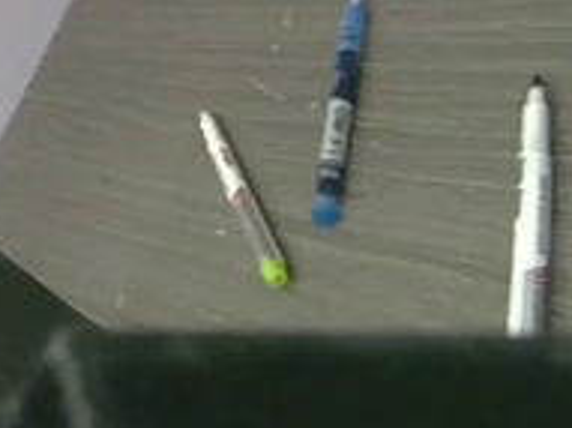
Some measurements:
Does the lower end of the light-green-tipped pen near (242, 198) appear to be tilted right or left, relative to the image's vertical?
right
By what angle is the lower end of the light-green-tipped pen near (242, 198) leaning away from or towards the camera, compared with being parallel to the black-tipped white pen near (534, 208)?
towards the camera by 22 deg
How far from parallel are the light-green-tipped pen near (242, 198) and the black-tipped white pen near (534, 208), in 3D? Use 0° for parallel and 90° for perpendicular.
34 deg
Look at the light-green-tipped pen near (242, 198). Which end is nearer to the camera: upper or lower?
the lower end
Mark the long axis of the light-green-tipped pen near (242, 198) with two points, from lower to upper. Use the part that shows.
(285, 289) and (202, 110)
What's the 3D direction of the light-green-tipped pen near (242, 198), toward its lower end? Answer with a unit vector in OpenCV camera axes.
(0.28, 0.60, -0.75)
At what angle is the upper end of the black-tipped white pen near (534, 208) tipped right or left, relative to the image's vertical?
right by 3 deg
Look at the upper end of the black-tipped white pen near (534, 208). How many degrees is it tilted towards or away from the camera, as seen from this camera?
away from the camera by 30 deg
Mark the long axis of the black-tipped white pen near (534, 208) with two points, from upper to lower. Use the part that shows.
(541, 79) and (528, 339)
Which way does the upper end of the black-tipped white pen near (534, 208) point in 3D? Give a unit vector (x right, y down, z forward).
(0.17, -0.87, 0.47)
